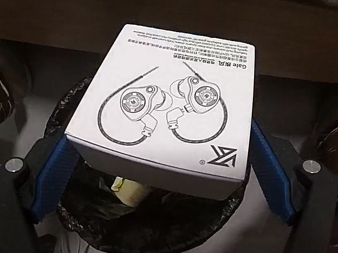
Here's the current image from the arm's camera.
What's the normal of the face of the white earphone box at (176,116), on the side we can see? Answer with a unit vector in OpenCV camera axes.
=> x=-0.02, y=-0.43, z=-0.90
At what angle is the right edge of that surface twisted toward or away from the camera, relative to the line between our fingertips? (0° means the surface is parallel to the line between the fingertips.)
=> 2 degrees toward
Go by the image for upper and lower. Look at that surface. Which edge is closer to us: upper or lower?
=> lower
